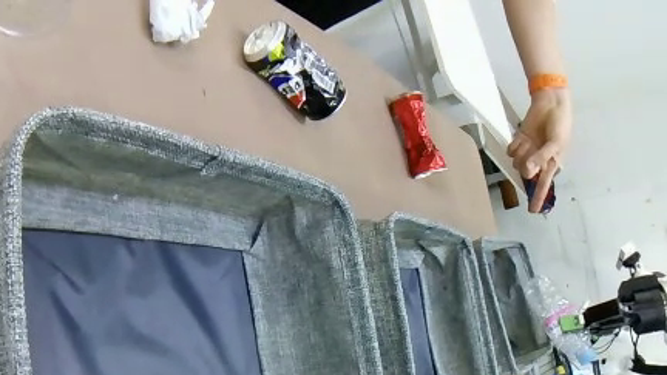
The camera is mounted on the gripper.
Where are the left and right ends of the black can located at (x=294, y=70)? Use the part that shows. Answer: (x=253, y=31) and (x=334, y=111)
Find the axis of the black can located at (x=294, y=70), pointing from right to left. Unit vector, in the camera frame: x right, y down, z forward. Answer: [-0.57, -0.53, -0.63]
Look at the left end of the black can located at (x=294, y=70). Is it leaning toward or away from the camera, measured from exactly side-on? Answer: Toward
